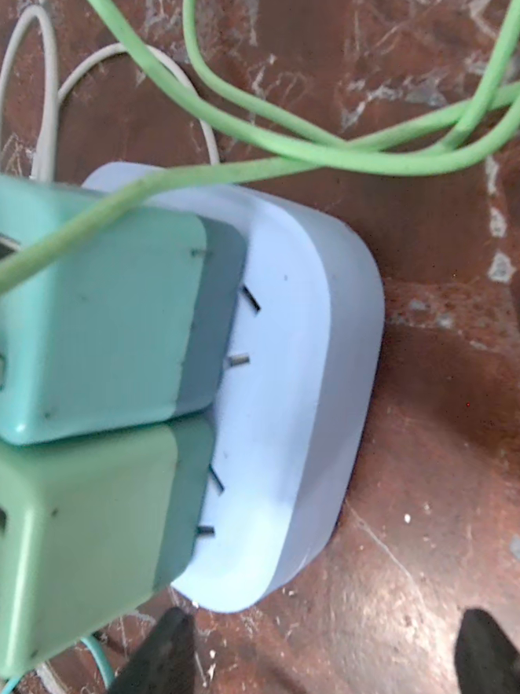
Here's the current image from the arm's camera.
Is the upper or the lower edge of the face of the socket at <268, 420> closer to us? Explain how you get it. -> Normal (right, down, forward): x=-0.55, y=0.10, z=-0.83
Result: the upper edge
